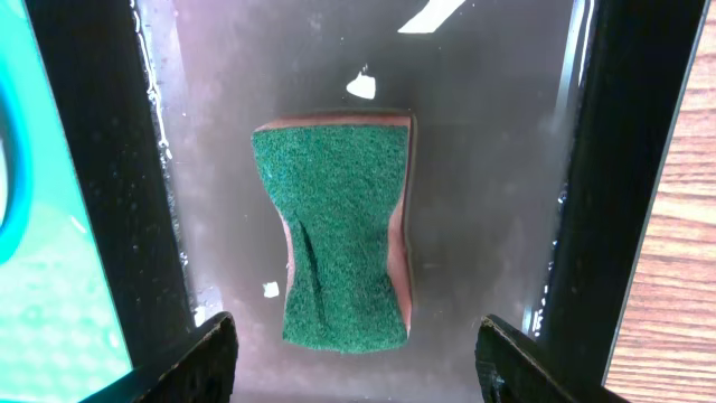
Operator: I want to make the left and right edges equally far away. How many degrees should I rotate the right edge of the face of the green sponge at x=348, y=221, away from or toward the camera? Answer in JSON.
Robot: {"turn": "away", "degrees": 3}
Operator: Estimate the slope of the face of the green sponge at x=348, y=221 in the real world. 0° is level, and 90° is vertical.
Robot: 5 degrees
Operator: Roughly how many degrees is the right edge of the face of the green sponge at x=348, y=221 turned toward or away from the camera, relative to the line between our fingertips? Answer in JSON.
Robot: {"direction": "toward", "degrees": 1}
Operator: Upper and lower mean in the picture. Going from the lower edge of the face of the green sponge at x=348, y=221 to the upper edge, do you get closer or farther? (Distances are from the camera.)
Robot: Closer
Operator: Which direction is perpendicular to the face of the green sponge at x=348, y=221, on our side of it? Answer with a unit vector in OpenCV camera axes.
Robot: (-0.02, 0.29, -0.96)
